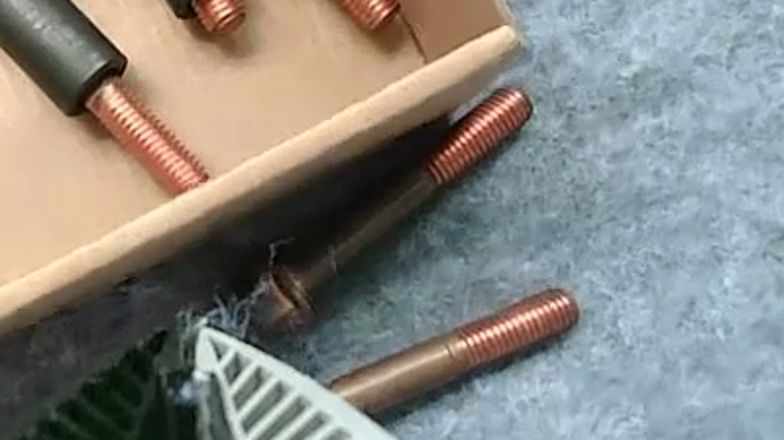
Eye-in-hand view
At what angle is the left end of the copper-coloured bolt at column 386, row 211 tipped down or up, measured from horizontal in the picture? 39° down
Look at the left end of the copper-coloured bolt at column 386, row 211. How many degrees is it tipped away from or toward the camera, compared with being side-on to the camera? 15° toward
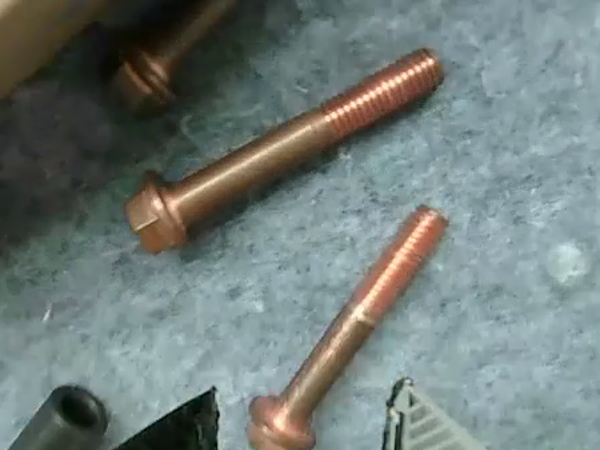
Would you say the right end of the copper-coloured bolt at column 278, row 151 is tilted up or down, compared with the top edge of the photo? up
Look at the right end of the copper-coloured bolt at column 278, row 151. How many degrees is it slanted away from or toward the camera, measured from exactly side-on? 2° away
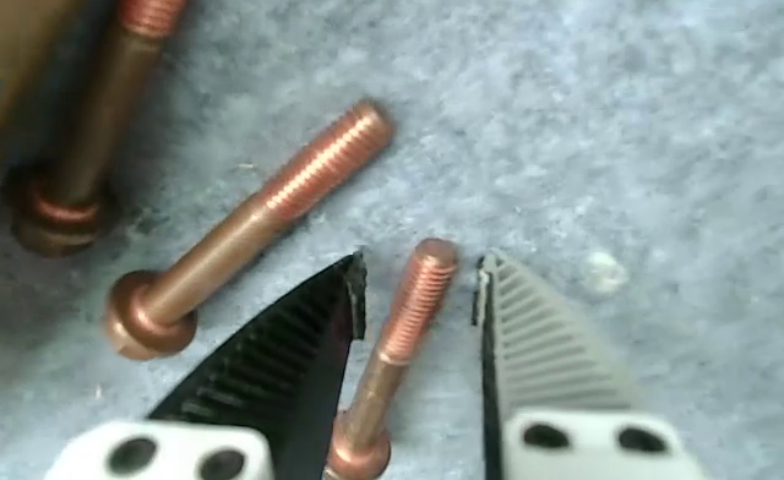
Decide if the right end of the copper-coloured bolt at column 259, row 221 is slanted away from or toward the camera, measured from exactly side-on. toward
